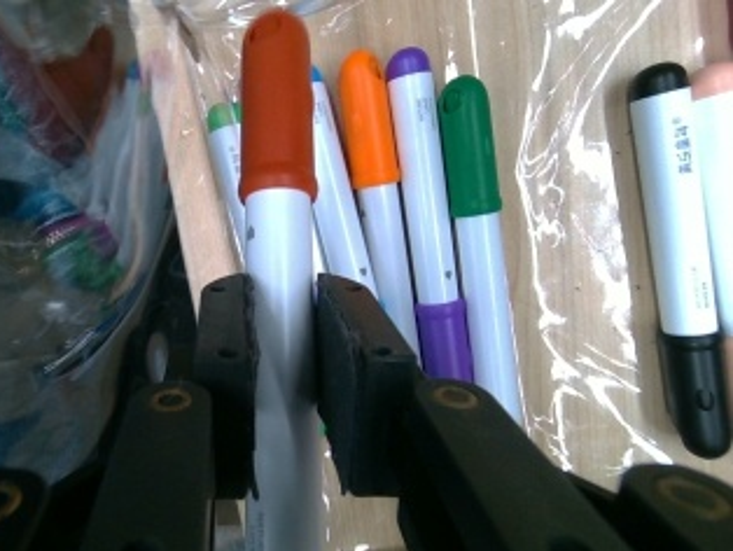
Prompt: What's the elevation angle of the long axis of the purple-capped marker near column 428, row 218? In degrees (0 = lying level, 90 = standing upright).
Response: 3°

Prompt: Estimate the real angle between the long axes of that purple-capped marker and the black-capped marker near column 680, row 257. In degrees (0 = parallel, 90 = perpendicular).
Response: 4°

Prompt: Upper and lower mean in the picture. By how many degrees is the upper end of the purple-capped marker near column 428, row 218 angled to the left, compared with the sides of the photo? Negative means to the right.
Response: 8

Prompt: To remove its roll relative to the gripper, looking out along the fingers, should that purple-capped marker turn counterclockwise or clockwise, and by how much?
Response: Turn it 10° CW

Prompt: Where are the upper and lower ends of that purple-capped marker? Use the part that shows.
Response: column 405, row 48 and column 450, row 382

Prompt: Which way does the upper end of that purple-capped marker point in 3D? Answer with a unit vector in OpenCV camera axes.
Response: (-0.14, -0.98, -0.13)

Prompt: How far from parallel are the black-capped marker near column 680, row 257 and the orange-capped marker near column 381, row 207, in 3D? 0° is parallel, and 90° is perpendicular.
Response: 1°

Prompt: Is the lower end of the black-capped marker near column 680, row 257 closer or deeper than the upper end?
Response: Deeper

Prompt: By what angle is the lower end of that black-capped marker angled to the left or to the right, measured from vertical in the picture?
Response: 7° right

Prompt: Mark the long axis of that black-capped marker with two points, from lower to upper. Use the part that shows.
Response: column 705, row 456 and column 658, row 63

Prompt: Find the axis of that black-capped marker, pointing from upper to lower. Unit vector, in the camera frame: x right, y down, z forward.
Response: (0.19, 0.97, 0.17)

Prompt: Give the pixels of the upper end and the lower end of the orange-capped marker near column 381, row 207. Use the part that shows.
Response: column 354, row 51 and column 406, row 357

